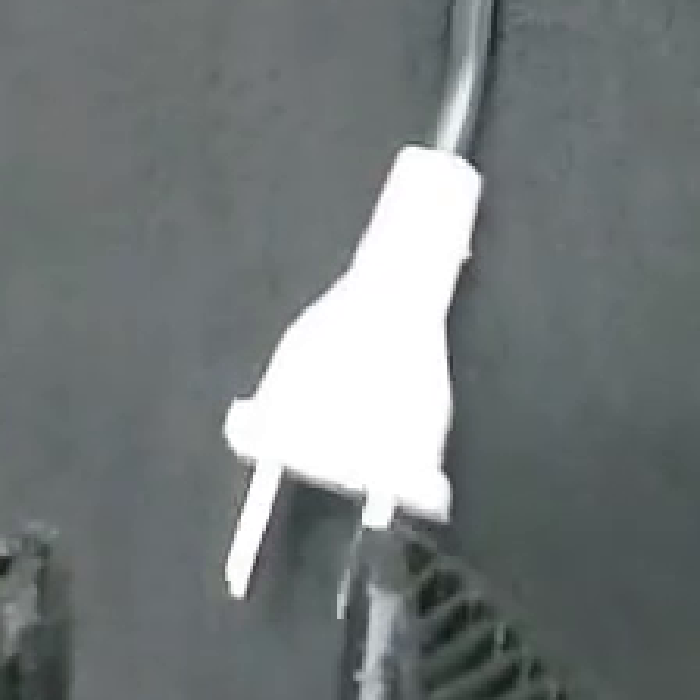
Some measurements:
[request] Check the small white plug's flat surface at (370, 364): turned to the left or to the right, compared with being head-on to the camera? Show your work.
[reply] Normal (right, down, forward): [0.15, -0.04, -0.99]
Result: Right.
